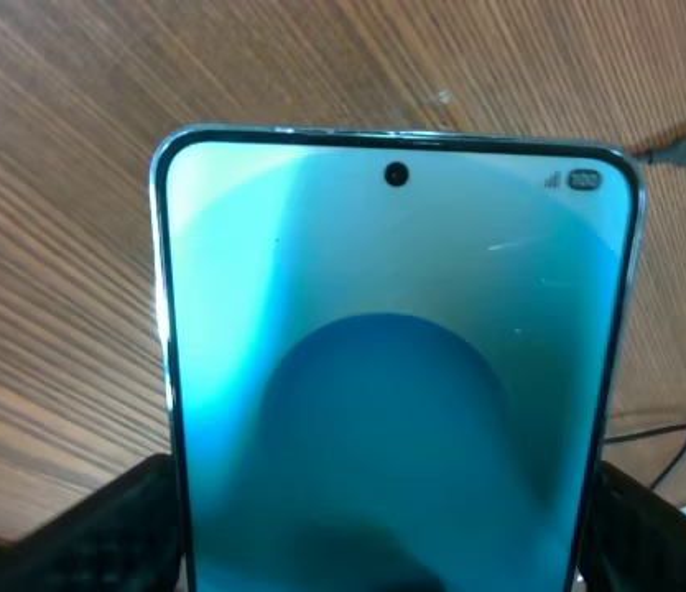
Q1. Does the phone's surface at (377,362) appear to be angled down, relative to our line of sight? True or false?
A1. True

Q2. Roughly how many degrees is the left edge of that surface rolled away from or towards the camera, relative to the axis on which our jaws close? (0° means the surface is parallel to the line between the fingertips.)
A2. 0°

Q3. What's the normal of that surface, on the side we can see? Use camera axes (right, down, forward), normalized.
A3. (-0.09, 0.29, -0.95)

